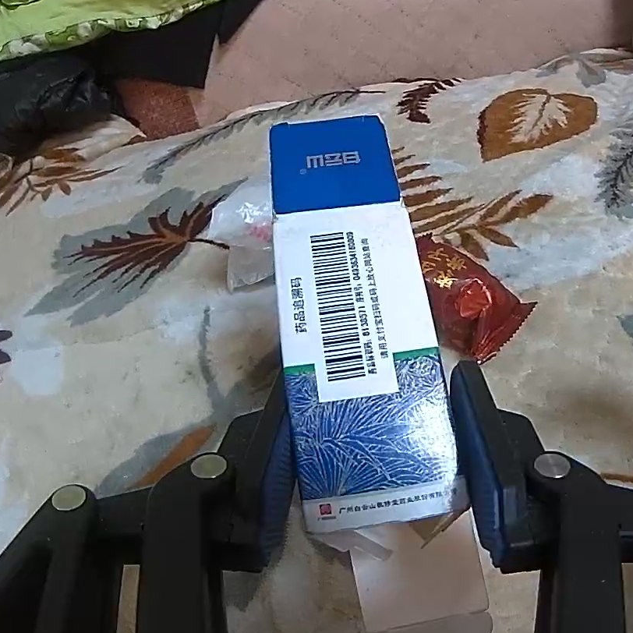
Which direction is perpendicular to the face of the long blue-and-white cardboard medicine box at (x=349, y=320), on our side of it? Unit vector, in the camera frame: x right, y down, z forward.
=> [-0.09, -0.35, -0.93]
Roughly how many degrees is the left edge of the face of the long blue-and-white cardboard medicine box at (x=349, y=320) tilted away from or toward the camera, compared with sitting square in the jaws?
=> 1° toward
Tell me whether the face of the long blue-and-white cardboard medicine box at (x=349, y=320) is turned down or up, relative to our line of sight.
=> Up
